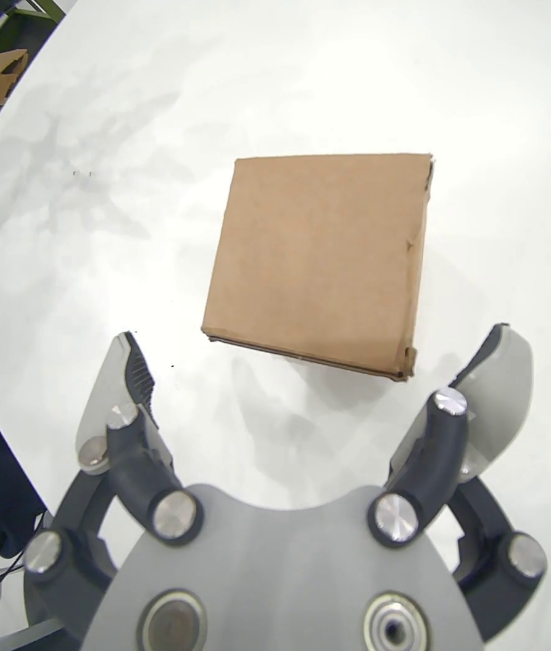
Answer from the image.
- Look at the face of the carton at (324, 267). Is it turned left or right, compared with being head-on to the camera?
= left
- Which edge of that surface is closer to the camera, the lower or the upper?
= the lower edge
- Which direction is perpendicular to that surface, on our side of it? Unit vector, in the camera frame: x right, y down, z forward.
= x=-0.36, y=-0.09, z=-0.93
